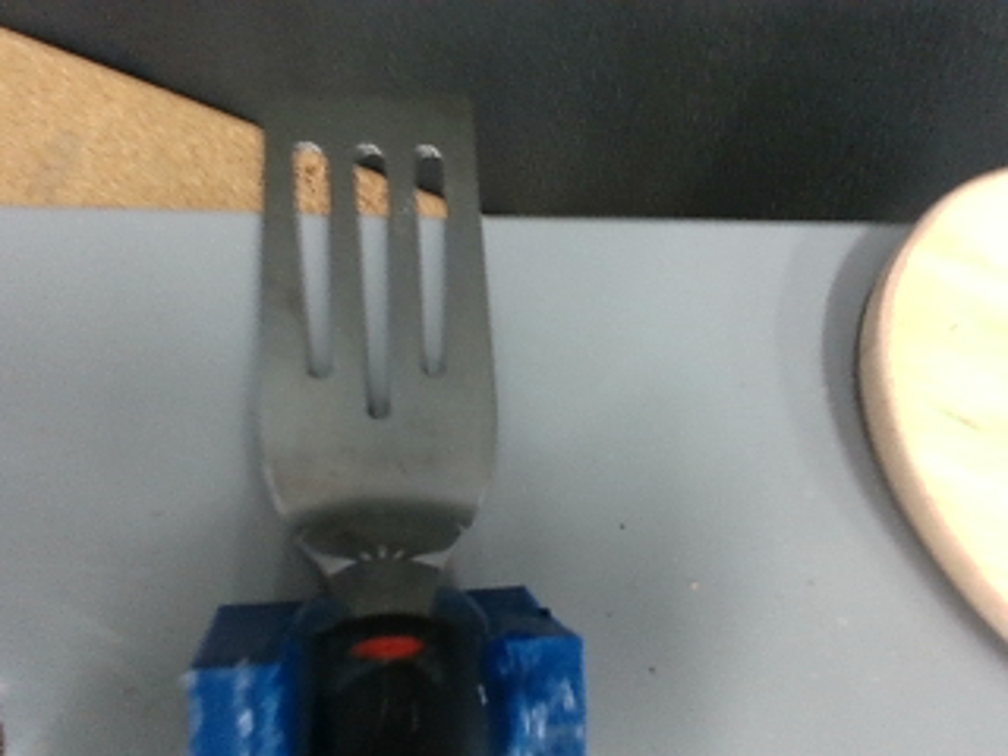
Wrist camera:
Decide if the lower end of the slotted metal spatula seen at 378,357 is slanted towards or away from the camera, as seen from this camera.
towards
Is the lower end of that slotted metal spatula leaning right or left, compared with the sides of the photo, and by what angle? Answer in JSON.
{"direction": "right", "degrees": 1}
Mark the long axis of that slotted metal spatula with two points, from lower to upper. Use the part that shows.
380,611 and 373,98
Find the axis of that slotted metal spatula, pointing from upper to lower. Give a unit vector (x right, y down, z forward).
x=0.06, y=0.94, z=-0.34
